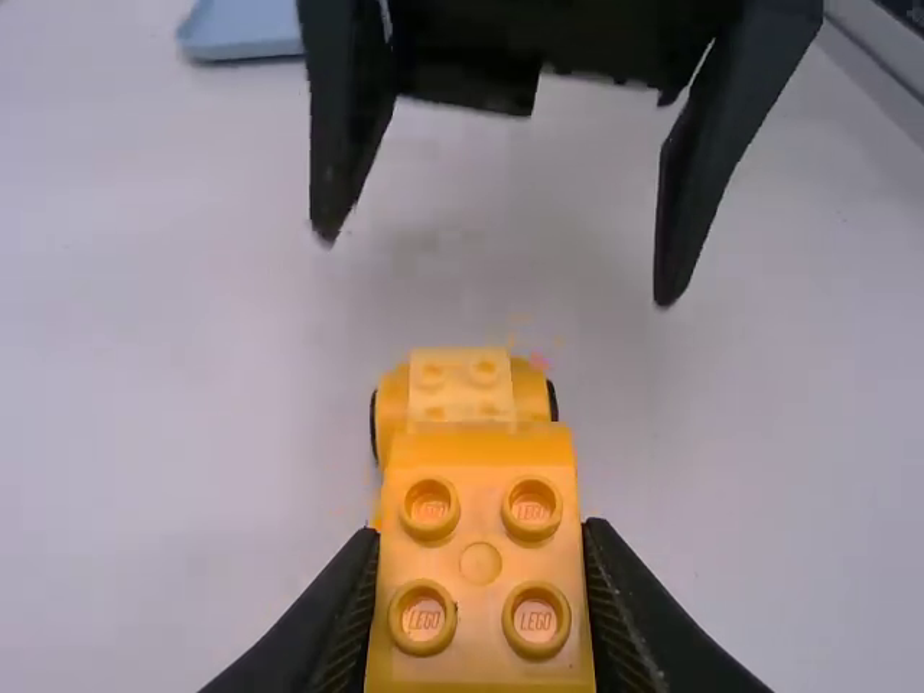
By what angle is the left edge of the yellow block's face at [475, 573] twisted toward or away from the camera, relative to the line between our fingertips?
Away by 2°
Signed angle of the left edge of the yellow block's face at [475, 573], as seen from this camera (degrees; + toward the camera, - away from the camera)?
-2
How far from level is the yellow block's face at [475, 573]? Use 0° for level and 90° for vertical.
1°
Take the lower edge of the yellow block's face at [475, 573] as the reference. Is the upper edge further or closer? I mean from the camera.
Further
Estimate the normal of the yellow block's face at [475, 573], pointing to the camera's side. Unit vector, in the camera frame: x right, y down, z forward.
x=-0.05, y=-0.62, z=-0.78
